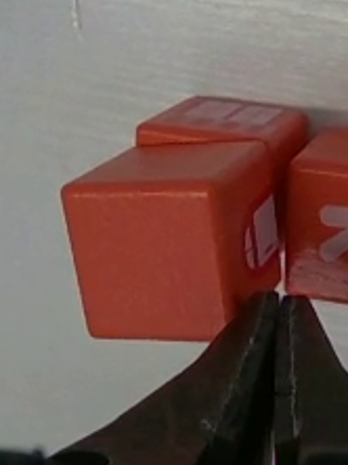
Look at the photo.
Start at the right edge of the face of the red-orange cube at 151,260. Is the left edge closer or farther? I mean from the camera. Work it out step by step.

Normal (right, down, forward): (-0.39, 0.31, -0.86)
Result: farther

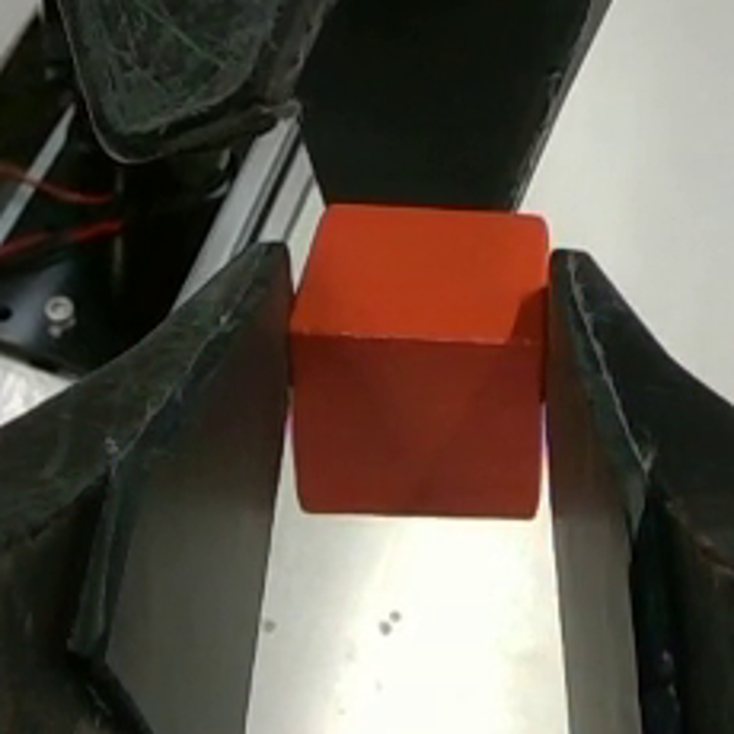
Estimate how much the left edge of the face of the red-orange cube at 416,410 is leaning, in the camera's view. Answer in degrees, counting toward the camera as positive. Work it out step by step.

Normal (right, down, forward): (-0.08, 0.60, -0.80)
Result: -4

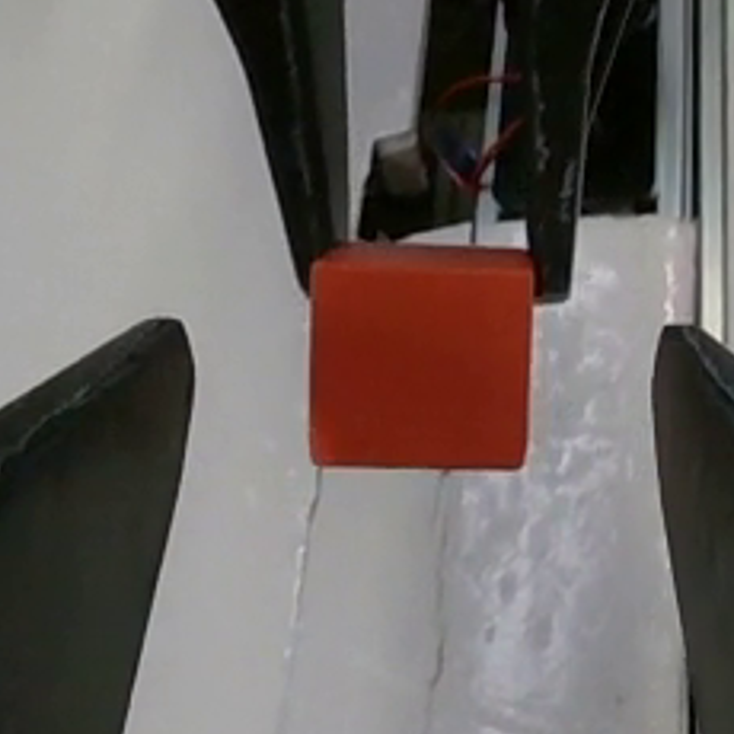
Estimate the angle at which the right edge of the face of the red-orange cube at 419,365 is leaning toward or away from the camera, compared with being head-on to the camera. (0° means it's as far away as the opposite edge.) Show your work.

Normal (right, down, forward): (-0.11, 0.19, -0.98)
Result: toward the camera by 4°

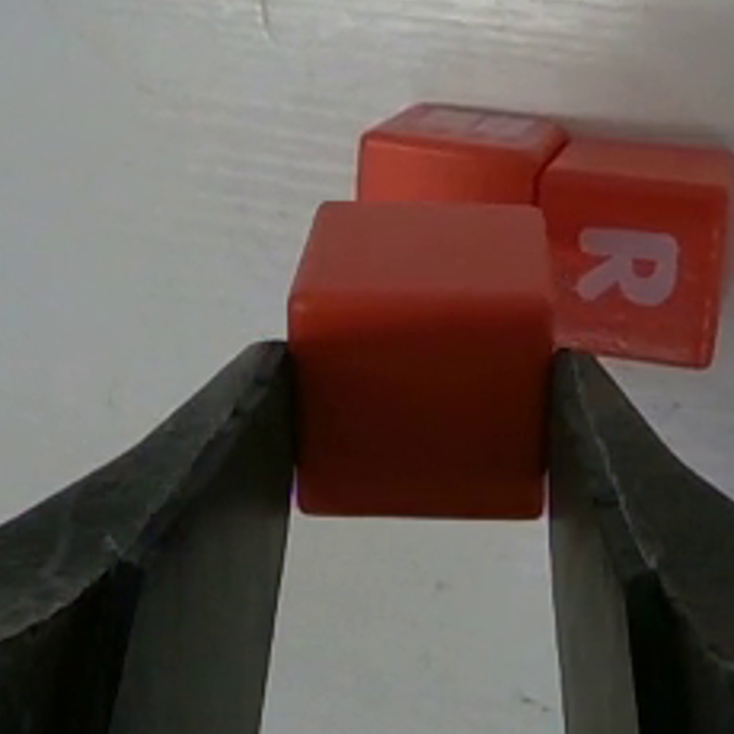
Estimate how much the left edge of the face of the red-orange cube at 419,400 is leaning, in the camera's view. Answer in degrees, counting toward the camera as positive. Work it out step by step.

Normal (right, down, forward): (-0.07, 0.41, -0.91)
Result: -2

